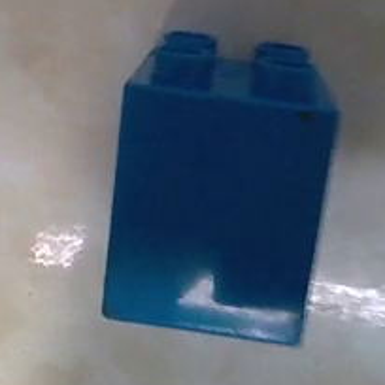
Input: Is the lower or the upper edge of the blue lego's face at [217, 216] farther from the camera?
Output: lower
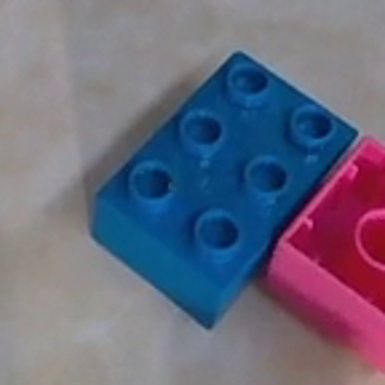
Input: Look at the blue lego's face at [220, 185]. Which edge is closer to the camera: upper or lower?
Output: lower
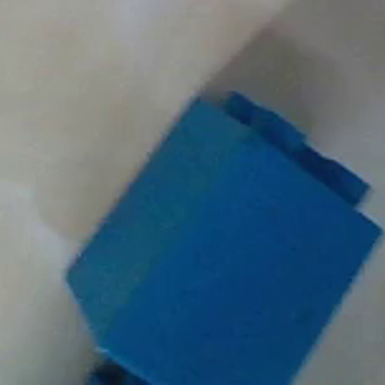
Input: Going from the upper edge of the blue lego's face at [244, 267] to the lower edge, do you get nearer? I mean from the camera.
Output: no
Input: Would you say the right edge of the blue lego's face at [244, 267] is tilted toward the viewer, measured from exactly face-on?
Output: no
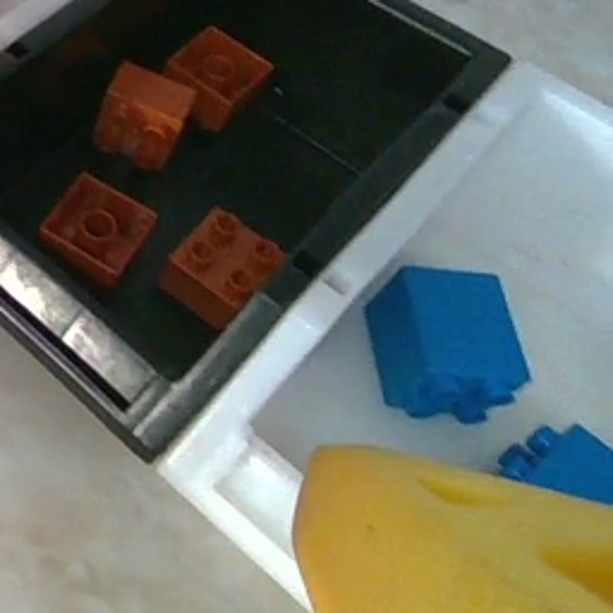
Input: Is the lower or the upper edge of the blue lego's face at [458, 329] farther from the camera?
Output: upper
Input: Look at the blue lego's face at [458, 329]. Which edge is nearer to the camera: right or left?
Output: left
